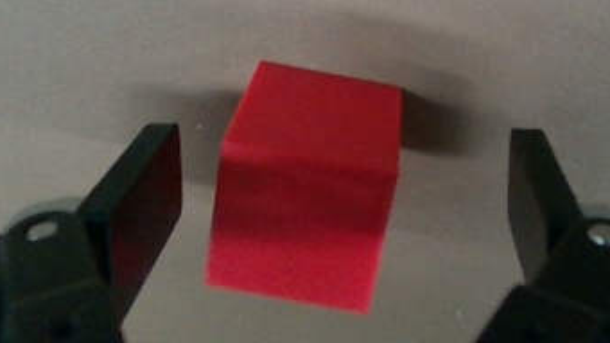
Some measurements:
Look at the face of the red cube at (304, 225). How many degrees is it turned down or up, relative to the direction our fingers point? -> 6 degrees down
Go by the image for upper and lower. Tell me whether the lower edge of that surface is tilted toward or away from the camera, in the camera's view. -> away
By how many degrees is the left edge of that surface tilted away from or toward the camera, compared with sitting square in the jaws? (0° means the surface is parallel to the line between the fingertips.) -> 1 degree away
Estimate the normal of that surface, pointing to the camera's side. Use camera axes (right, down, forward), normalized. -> [-0.13, 0.52, -0.85]
